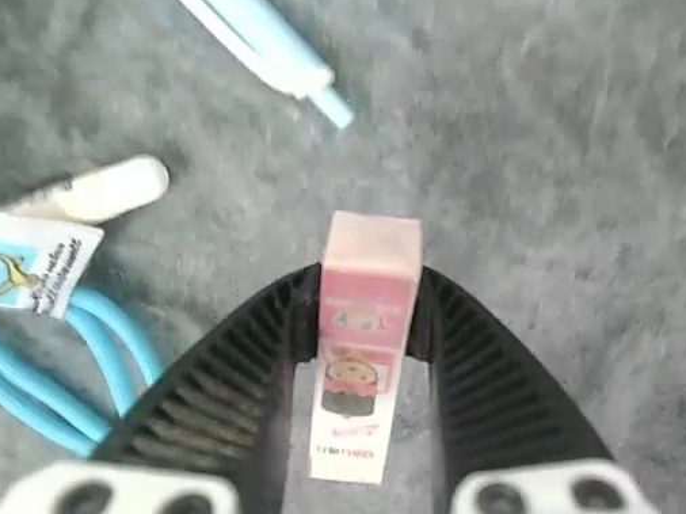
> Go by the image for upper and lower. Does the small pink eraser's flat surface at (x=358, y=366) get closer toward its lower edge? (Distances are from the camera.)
no
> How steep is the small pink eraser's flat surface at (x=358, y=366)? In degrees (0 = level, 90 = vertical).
20°
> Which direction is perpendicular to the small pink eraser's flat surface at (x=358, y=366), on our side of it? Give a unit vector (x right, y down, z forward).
(-0.08, 0.64, -0.77)
